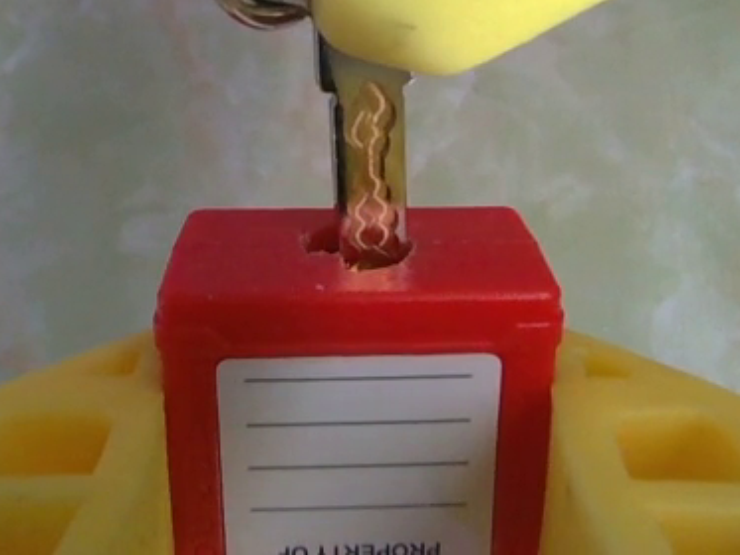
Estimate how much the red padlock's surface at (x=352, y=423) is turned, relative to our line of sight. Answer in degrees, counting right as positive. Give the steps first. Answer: Normal (right, down, forward): (0.06, 0.46, -0.89)
Result: 3
